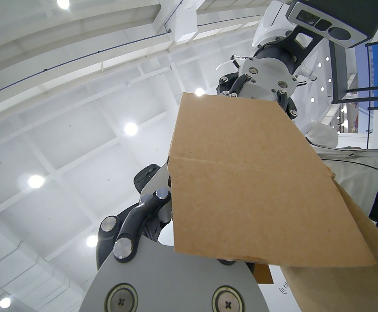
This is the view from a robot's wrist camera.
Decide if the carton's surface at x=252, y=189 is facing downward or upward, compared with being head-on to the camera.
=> up
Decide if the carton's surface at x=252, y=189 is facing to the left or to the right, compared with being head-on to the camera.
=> right
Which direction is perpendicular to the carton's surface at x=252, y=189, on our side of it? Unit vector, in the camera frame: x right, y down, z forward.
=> [0.08, -0.67, -0.74]
